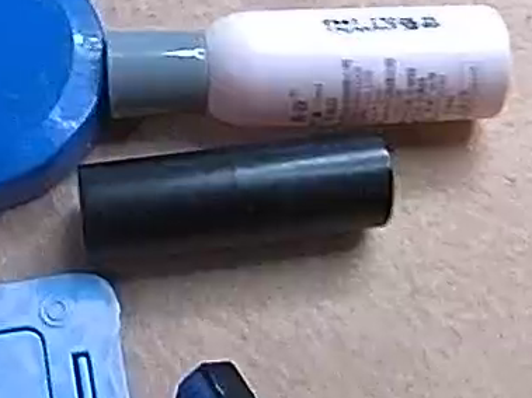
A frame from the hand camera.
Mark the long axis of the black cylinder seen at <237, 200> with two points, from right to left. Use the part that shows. <394, 183> and <80, 214>
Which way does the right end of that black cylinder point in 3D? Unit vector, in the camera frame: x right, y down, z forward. x=0.98, y=-0.09, z=0.20
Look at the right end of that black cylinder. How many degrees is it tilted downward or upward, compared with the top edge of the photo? Up by 6°
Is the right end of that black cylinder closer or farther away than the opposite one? Farther away
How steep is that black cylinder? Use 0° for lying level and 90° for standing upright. 1°
